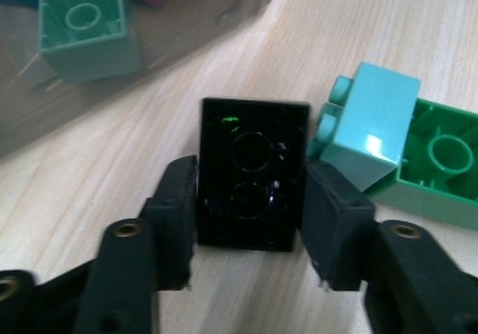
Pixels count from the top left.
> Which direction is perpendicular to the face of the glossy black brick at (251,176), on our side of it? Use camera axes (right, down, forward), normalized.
[0.01, 0.13, -0.99]
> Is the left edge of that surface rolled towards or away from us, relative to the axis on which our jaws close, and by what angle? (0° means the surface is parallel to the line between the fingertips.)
3 degrees away from us.
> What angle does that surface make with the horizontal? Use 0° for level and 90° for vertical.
28 degrees.
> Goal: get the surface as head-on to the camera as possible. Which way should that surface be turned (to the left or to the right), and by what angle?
Turn it 3 degrees to the left.
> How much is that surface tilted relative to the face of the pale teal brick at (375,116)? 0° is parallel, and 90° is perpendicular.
28 degrees.
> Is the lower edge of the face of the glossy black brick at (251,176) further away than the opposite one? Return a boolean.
True
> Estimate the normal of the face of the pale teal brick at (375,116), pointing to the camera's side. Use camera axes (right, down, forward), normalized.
[0.02, -0.35, -0.94]
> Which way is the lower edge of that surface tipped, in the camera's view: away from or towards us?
Towards us.
